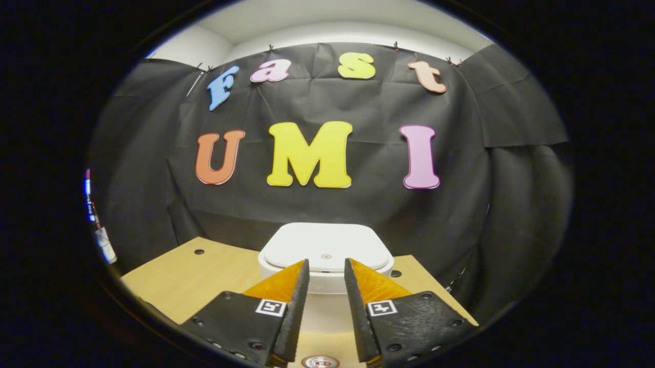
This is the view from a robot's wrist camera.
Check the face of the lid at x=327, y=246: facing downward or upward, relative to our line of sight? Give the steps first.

Normal (right, down, forward): [0.03, -0.99, -0.10]
Result: Up.

